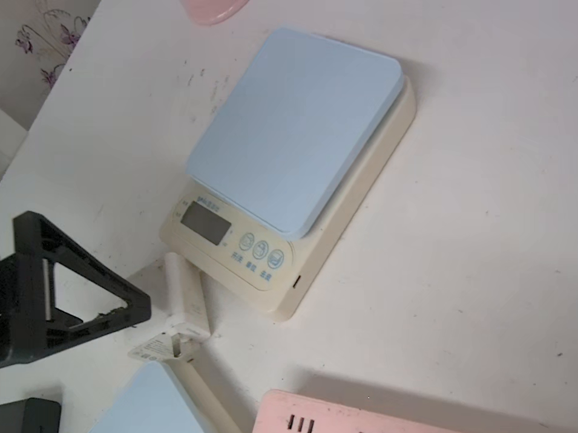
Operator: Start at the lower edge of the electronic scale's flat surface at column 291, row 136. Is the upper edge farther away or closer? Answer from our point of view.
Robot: farther away
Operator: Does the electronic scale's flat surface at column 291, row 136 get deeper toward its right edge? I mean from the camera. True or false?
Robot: false
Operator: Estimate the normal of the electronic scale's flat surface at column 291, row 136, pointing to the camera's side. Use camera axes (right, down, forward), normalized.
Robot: [-0.48, -0.49, -0.73]
